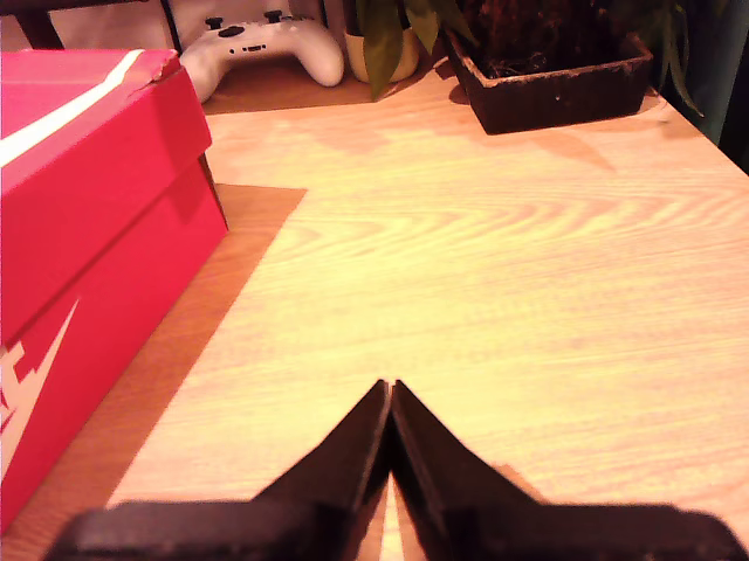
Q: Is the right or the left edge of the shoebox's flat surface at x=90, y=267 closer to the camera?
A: left
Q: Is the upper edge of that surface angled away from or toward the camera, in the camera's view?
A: toward
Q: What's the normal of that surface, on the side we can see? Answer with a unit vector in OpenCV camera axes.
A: x=0.96, y=0.18, z=-0.22
